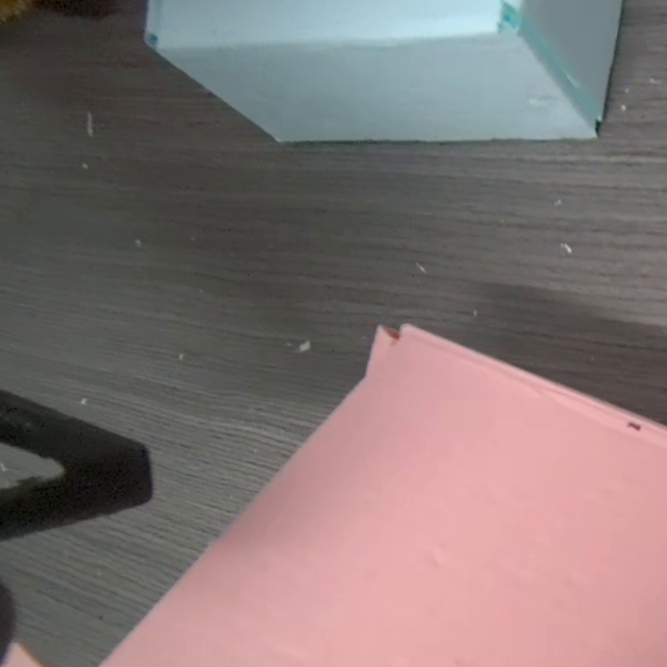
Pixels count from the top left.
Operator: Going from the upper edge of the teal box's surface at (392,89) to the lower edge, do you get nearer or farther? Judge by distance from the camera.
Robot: Farther.
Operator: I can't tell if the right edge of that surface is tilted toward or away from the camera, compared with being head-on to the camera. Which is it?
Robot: Toward.
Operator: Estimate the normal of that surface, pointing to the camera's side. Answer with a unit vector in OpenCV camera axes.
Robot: x=-0.27, y=0.95, z=-0.16
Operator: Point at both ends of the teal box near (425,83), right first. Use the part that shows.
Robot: (629,83) and (167,84)
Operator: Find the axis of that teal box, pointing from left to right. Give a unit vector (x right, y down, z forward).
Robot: x=0.63, y=0.03, z=-0.77
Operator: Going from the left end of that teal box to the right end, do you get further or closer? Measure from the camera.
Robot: Closer.
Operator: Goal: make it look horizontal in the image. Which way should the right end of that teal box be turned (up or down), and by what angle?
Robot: 0°.
